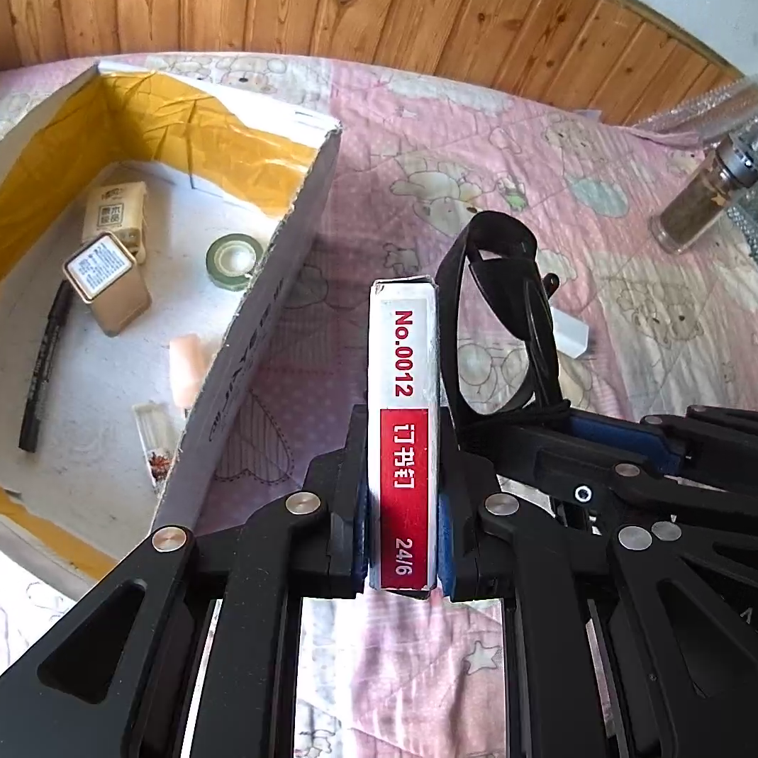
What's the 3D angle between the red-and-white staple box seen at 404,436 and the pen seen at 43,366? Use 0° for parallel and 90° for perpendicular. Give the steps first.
Ends: lower 403,593; upper 404,276
Axis, upper to lower (right, down, forward): (-0.01, 1.00, -0.03)
Other ends: upper 68,282; lower 25,451
Other axis, lower to upper: (-0.01, -0.94, 0.35)
Result: 19 deg
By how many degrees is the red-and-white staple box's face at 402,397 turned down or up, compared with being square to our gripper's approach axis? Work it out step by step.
Normal (right, down, forward): (-0.09, -0.05, -0.99)
Fingers: (0.03, -0.42, 0.91)
Result: Up by 28 deg
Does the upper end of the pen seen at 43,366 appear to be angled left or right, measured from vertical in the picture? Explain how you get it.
Ends: upper 68,282; lower 25,451
Result: Right
